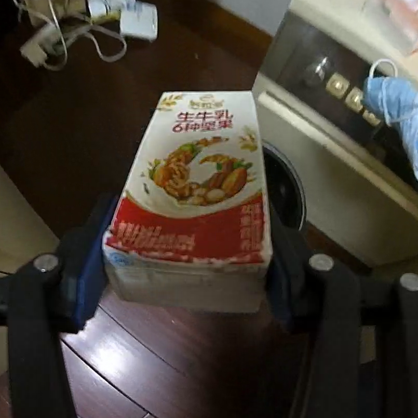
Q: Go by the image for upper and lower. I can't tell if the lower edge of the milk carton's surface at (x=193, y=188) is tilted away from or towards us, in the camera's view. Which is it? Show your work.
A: Normal (right, down, forward): (-0.03, -0.68, -0.73)
Result: Towards us.
